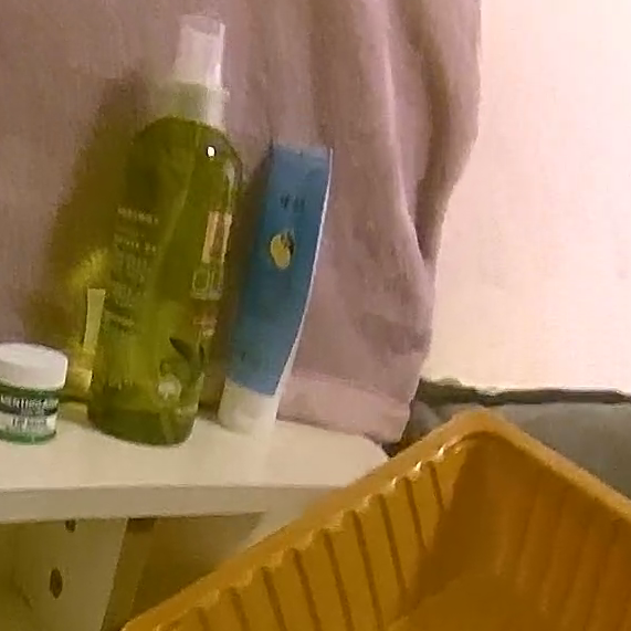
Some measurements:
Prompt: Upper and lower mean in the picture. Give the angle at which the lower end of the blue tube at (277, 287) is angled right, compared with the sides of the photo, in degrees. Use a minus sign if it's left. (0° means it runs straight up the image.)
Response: -13

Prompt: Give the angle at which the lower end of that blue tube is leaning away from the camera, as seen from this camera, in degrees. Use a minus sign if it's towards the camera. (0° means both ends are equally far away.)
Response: 2

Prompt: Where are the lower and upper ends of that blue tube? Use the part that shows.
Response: (241, 431) and (306, 143)

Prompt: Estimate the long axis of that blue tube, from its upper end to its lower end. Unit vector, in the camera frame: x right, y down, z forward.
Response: [-0.27, 0.96, 0.05]

